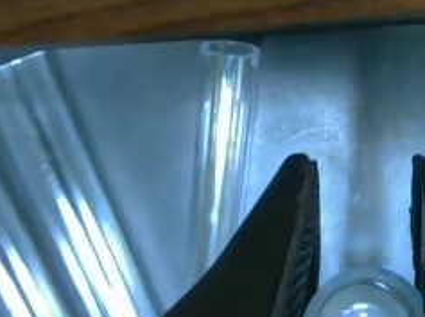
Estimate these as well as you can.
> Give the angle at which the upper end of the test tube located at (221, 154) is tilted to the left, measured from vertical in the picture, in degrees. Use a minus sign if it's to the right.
-6
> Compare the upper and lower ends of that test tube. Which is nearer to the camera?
upper
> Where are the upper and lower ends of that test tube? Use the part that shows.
(233, 42) and (208, 276)
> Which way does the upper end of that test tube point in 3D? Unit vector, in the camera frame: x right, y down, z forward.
[0.07, -0.92, -0.38]
